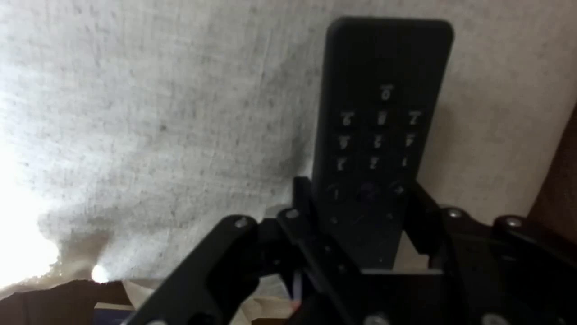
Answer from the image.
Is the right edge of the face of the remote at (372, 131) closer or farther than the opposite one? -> Farther
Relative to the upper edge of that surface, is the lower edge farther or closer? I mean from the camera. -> Farther
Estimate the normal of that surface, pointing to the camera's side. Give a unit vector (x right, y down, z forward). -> (0.08, 0.44, -0.89)
